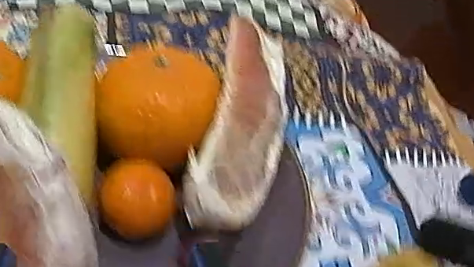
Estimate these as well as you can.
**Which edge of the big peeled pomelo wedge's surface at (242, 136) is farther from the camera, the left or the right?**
the right edge

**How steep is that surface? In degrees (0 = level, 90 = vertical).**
40 deg

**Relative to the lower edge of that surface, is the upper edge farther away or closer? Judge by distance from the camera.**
farther away

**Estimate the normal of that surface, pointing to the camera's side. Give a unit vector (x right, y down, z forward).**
[0.78, -0.20, -0.60]

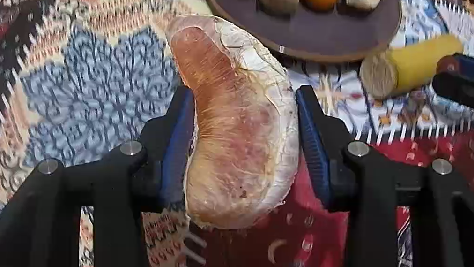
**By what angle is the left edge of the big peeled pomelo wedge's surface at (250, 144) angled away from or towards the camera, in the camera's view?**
away from the camera by 6 deg

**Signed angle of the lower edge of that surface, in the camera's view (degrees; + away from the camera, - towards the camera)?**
-10

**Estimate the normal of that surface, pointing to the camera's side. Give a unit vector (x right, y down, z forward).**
[-0.14, -0.21, -0.97]

